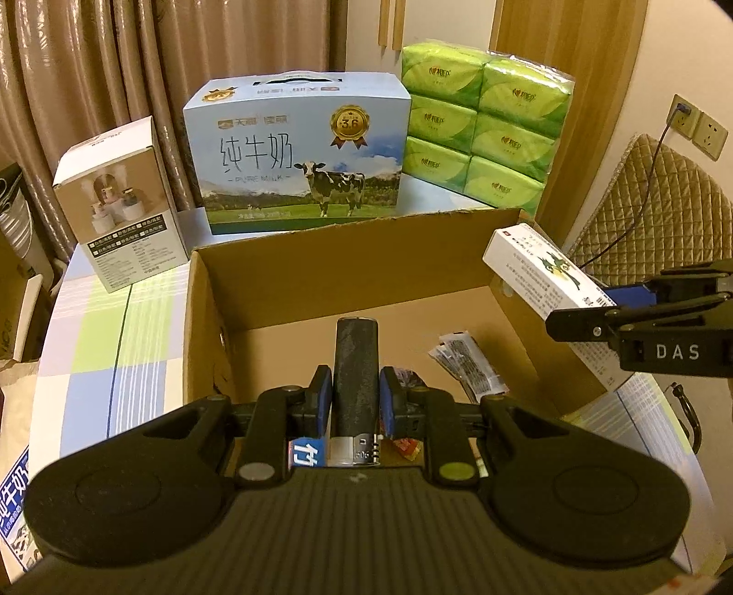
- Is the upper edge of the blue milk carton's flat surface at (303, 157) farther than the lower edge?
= No.
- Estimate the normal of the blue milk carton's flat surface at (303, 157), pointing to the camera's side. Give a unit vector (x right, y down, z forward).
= x=0.12, y=0.76, z=-0.64
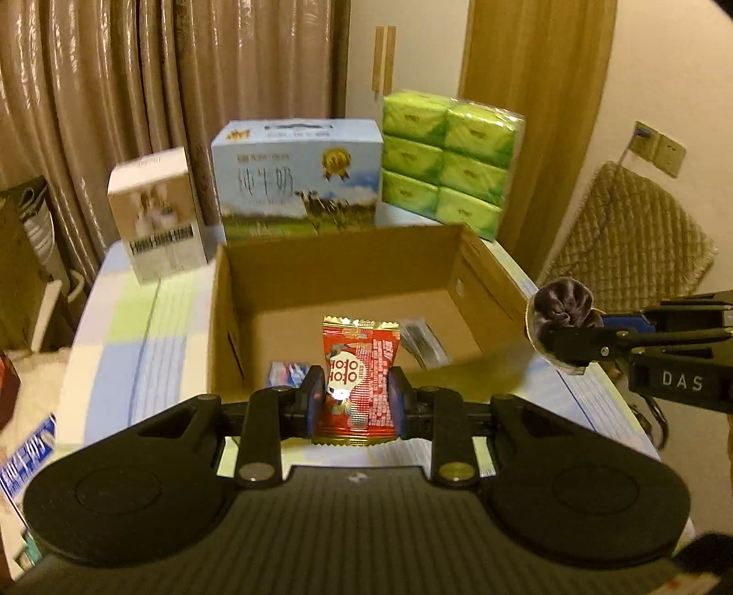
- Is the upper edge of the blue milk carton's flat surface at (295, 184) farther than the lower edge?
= No.
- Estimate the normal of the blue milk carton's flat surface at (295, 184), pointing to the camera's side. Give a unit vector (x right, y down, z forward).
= x=0.10, y=0.69, z=-0.72
